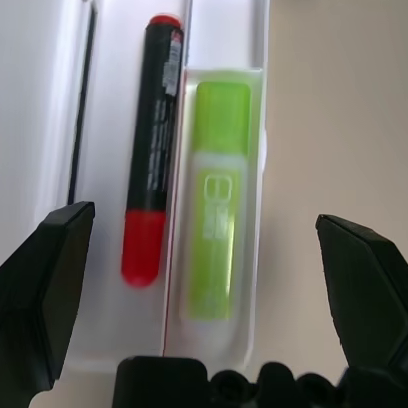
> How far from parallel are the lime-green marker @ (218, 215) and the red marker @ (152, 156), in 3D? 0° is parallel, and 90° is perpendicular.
1°
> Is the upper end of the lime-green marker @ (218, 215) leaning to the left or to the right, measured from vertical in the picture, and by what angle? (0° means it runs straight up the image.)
right by 5°
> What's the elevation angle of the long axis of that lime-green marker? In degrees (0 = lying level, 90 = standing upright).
0°
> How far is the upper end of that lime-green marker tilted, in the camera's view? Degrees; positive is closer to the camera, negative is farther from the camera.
-7
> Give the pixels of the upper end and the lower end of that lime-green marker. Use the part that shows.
(229, 82) and (206, 350)
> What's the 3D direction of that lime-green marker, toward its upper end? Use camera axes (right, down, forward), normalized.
[0.09, -0.99, 0.14]
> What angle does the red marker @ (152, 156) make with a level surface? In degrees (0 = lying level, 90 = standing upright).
0°
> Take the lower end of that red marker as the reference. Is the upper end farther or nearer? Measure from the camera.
farther
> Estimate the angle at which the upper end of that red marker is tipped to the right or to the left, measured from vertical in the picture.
right by 7°
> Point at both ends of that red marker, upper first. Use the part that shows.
(169, 15) and (136, 287)
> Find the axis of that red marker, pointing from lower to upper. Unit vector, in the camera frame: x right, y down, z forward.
[0.10, -0.98, 0.14]
